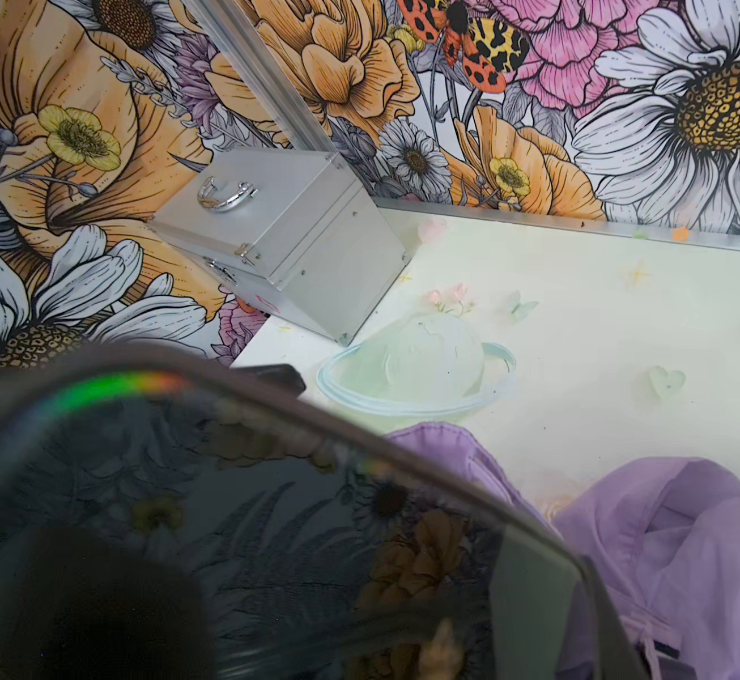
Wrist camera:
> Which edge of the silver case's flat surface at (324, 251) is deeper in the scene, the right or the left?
The right edge
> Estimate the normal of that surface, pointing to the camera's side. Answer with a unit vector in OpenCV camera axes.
(0.59, 0.26, -0.77)
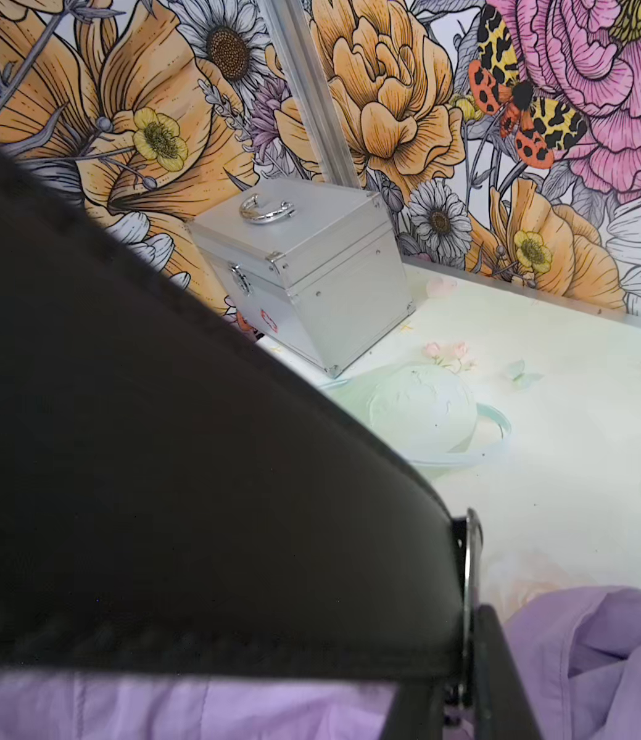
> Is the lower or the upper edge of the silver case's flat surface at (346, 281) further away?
The lower edge
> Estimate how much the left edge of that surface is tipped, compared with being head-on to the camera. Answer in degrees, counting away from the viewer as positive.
-35
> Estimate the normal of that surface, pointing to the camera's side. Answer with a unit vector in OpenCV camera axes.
(0.51, 0.35, -0.78)
